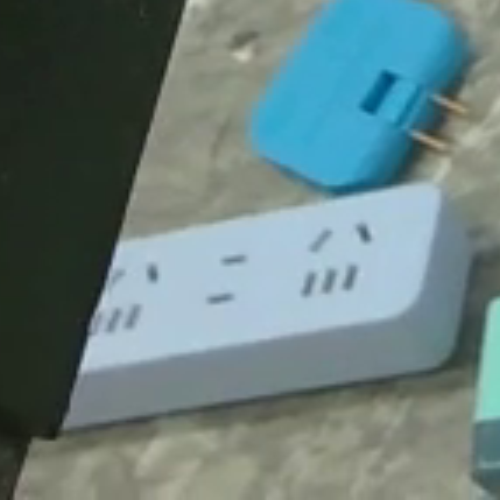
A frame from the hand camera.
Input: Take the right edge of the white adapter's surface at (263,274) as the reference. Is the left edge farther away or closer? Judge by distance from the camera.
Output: Farther away.
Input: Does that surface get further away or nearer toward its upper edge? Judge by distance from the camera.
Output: Further away.
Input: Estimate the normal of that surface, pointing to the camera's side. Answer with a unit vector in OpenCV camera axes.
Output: [-0.50, -0.55, -0.66]
